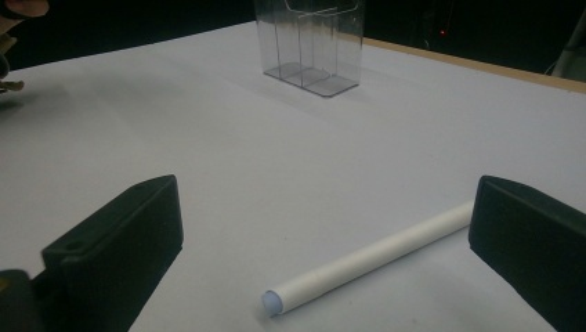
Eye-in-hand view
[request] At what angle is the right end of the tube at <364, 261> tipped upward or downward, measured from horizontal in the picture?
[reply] upward by 24 deg
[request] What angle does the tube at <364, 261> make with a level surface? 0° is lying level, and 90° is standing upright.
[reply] 0 deg
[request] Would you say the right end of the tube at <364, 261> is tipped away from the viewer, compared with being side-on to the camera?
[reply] yes
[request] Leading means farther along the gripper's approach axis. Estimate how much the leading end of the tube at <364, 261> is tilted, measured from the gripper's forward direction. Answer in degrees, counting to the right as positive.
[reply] 67
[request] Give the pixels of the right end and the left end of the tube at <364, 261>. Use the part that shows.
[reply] <478, 209> and <255, 310>
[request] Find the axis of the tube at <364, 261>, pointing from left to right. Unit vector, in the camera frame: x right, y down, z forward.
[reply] x=0.91, y=-0.27, z=0.32
